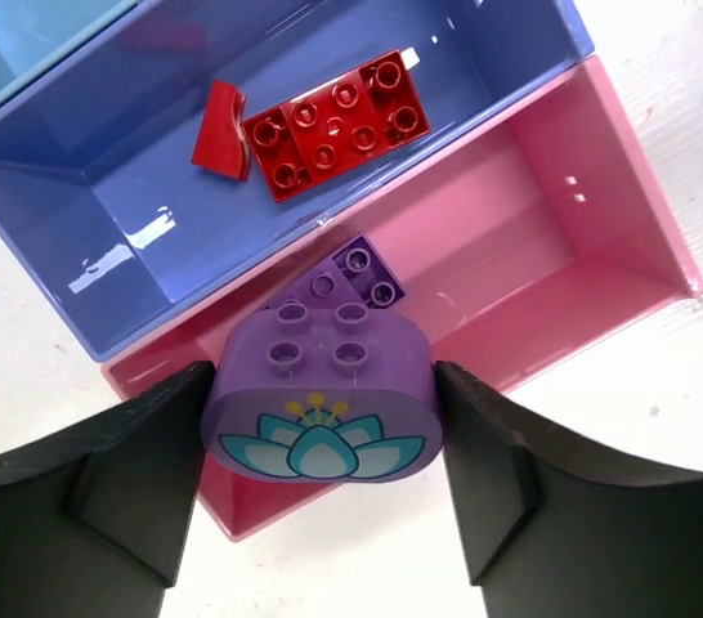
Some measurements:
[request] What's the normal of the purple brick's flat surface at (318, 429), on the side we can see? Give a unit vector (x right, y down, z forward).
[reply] [-0.07, 0.49, -0.87]
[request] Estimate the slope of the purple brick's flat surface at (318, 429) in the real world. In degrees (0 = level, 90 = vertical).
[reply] 16°.
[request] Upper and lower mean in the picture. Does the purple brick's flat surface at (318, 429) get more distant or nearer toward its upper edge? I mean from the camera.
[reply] Nearer.
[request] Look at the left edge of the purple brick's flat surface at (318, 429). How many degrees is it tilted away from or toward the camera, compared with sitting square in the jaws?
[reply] 5° away.
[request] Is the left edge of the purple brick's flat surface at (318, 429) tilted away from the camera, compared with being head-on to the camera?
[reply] Yes.
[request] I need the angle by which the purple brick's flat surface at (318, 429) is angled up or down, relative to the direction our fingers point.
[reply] 21° up.
